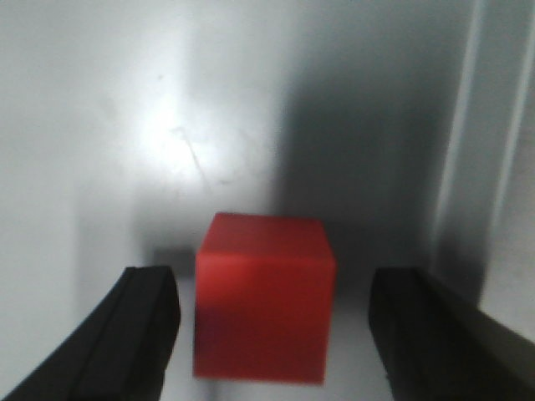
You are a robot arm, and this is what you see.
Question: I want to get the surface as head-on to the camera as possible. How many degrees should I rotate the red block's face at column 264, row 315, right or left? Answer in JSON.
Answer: {"turn": "left", "degrees": 1}

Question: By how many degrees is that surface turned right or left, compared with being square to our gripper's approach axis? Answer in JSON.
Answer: {"direction": "none", "degrees": 0}

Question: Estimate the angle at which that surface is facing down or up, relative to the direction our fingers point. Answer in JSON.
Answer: {"direction": "up", "degrees": 11}

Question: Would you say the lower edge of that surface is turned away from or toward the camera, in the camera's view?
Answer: Away

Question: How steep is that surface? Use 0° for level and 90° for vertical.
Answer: 5 deg

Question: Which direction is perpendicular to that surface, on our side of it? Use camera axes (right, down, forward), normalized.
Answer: x=0.02, y=0.21, z=-0.98

